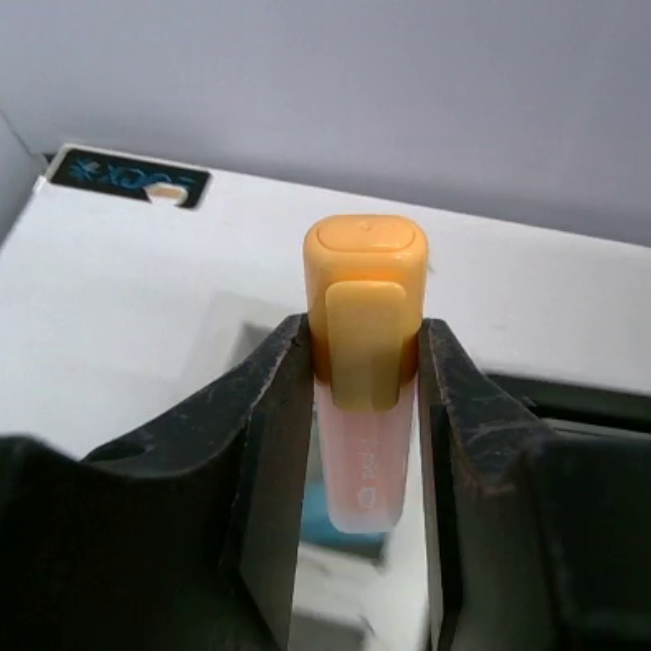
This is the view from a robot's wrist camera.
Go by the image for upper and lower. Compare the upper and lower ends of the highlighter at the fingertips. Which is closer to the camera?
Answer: the upper end
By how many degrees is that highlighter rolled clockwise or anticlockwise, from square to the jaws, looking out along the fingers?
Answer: 2 degrees clockwise
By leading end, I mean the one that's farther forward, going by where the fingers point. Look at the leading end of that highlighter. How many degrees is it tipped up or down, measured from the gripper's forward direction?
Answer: 75 degrees up
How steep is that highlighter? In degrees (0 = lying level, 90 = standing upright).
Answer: 68 degrees
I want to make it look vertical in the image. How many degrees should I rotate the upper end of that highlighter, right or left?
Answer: 0 degrees
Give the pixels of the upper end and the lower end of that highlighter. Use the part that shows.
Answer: [368, 215] and [365, 532]
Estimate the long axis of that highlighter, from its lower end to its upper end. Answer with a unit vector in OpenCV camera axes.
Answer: x=-0.04, y=-0.75, z=-0.66
